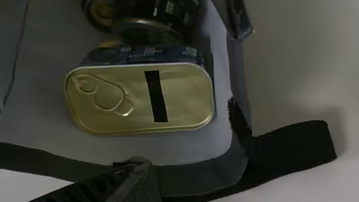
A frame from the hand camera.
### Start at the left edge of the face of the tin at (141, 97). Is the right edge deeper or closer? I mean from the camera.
closer

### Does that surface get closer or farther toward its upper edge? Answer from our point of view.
closer

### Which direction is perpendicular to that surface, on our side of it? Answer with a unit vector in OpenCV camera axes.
[-0.08, 0.41, -0.91]

